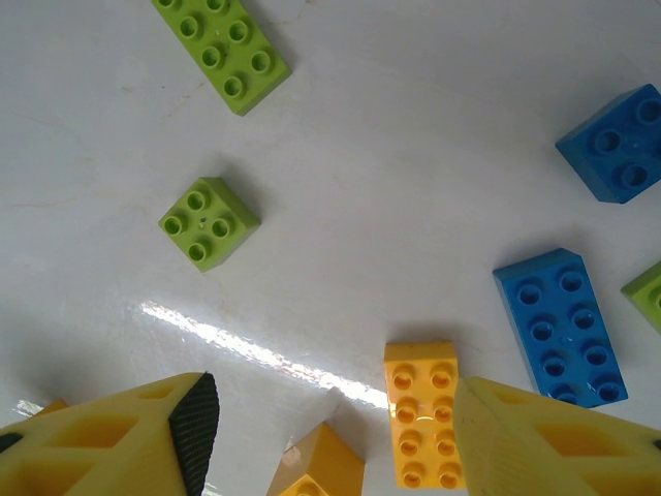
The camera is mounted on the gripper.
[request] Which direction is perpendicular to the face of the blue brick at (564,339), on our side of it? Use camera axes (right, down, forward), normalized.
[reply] (-0.18, 0.16, -0.97)
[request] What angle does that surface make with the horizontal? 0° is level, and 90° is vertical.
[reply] 1°
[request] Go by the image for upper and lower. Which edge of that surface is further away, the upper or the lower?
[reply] the lower edge
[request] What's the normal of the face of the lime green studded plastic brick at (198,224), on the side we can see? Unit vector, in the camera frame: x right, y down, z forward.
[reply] (-0.16, 0.17, -0.97)
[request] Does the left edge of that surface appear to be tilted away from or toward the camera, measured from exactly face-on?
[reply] away from the camera
